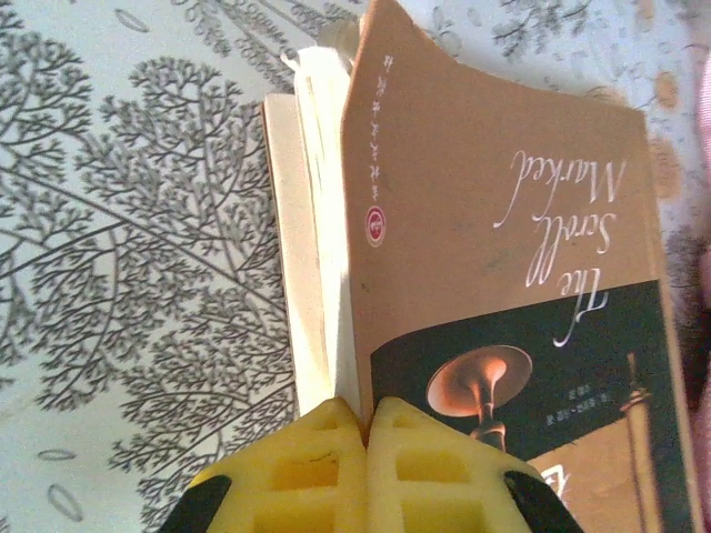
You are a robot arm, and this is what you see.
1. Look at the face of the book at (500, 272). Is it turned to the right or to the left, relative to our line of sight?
To the right
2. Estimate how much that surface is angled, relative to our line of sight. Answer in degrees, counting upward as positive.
4
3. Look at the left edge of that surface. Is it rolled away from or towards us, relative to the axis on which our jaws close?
Towards us
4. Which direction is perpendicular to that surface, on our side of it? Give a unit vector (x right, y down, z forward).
(0.51, -0.05, -0.86)
